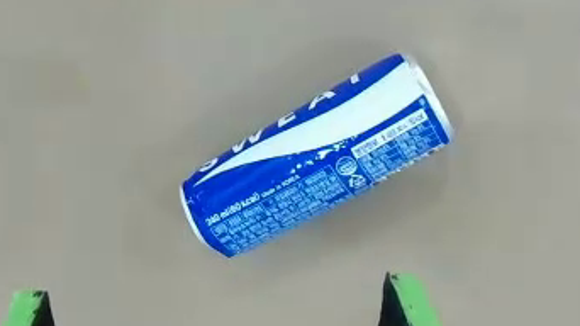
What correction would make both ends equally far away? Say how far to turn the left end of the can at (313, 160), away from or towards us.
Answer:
turn it towards us by 11°
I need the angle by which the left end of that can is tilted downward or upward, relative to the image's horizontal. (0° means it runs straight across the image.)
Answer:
down by 28°
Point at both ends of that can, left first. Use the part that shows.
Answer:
(190, 222) and (435, 94)
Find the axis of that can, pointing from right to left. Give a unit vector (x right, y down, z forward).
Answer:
(-0.87, 0.45, 0.22)
